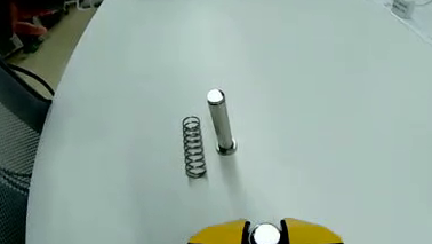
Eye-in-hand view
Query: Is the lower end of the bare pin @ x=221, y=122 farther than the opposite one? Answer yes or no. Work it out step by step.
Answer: Ends: lower x=229, y=154; upper x=214, y=89
Axis, upper to lower (right, down, forward): (0.16, 0.63, 0.76)
Result: Yes
